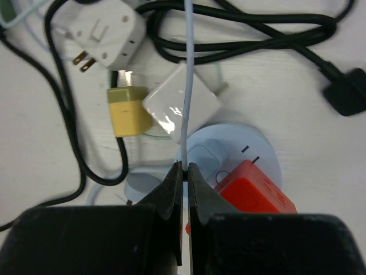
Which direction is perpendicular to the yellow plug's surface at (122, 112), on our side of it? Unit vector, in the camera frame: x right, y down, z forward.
(-0.24, 0.25, -0.94)
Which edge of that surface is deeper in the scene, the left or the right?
The left edge.
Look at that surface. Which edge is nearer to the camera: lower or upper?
The upper edge.
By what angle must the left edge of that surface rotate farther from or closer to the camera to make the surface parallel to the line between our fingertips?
Turn it 13° closer to the camera.
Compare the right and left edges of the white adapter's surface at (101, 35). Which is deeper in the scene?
The left edge.
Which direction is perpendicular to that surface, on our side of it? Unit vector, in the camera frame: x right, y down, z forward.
(-0.31, 0.07, -0.95)
